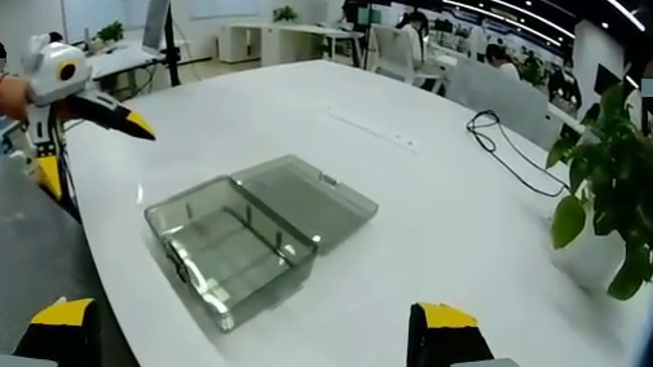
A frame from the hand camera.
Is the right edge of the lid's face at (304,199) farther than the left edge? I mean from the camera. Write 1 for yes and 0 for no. 1
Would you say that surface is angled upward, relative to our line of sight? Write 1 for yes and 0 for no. 1
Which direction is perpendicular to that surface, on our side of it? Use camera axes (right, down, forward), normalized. x=0.21, y=-0.82, z=-0.53
